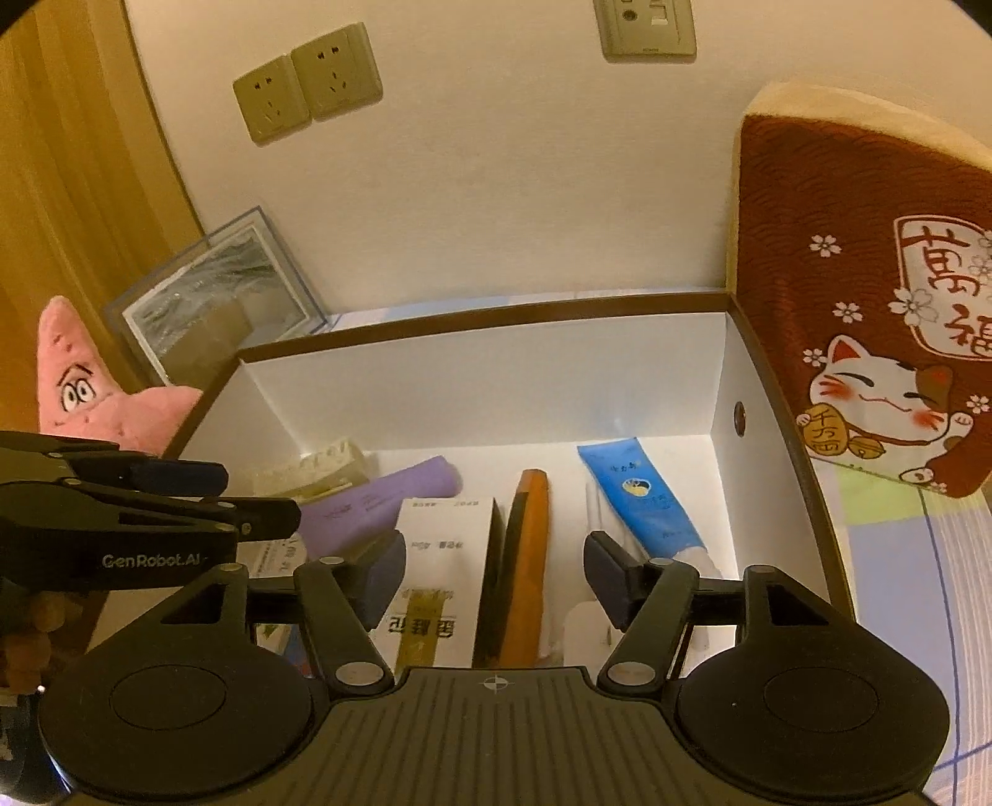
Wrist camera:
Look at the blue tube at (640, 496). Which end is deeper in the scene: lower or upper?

Upper.

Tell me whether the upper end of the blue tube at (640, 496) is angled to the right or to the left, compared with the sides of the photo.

Left.

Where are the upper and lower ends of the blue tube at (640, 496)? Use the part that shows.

(597, 432) and (682, 560)

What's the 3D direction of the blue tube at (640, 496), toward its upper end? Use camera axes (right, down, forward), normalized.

[-0.13, -0.40, 0.91]

